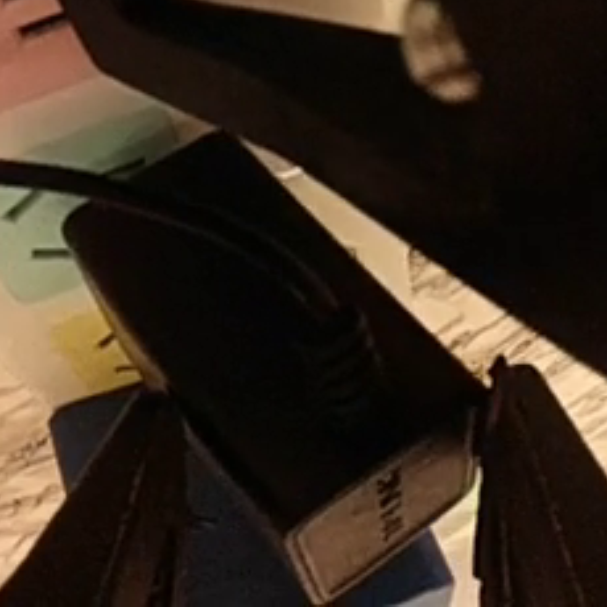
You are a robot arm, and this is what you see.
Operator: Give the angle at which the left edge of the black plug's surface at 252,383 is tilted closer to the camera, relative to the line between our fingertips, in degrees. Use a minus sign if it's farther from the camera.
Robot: -6
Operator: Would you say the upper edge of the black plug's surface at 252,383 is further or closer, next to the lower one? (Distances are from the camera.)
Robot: Further.
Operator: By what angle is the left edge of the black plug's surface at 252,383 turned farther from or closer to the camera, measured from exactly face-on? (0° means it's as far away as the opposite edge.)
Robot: Farther by 10°.
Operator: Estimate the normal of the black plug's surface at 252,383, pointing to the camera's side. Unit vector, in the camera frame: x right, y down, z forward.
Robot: [-0.12, -0.46, -0.88]
